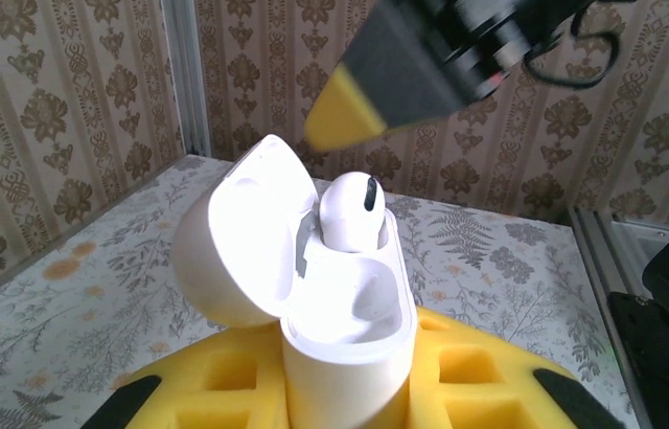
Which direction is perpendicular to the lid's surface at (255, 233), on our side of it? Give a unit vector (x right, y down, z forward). [0.85, -0.44, -0.28]
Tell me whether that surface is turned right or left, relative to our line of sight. right
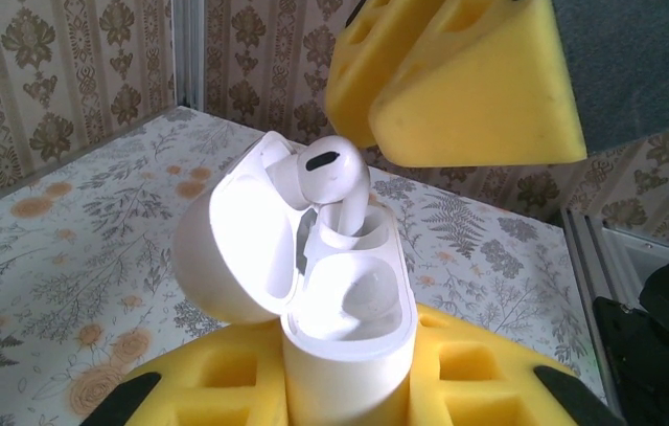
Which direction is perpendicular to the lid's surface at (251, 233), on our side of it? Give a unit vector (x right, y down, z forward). [0.75, -0.41, -0.51]
